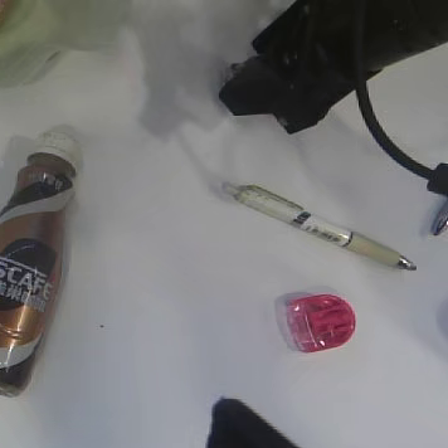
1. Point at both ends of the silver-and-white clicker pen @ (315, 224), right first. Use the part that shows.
(415, 270) and (224, 183)
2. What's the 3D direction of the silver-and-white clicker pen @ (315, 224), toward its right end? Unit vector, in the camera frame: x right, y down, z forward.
x=0.87, y=0.42, z=0.25
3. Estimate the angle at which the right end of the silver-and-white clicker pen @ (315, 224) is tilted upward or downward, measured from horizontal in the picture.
24 degrees down.
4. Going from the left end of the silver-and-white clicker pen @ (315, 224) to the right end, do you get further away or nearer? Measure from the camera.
Further away.
